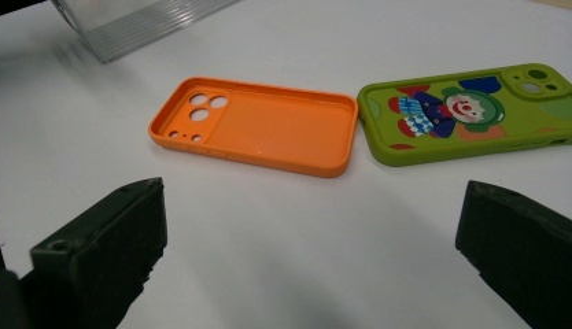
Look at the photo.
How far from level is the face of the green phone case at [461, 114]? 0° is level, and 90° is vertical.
0°.
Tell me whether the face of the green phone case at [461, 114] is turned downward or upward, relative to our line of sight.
Up.
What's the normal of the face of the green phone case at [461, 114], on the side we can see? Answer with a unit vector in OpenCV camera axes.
x=-0.10, y=-0.61, z=-0.79
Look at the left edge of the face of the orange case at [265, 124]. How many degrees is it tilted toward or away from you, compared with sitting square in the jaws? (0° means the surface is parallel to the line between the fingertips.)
Away by 7°.
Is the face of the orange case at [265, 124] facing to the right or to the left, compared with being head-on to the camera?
Left.
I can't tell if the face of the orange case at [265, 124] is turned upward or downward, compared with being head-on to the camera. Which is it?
Up.
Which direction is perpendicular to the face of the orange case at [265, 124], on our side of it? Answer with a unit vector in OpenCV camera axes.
x=-0.10, y=-0.60, z=-0.80
